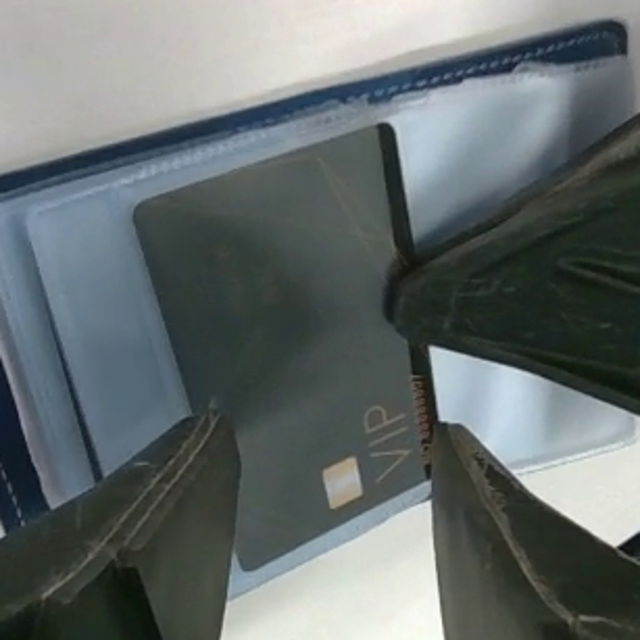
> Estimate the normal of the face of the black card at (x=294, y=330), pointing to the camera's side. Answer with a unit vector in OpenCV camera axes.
(0.44, 0.30, -0.85)
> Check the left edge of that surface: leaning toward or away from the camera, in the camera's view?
toward
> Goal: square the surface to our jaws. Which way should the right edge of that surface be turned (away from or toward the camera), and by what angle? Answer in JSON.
{"turn": "toward", "degrees": 29}
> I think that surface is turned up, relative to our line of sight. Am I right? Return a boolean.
false
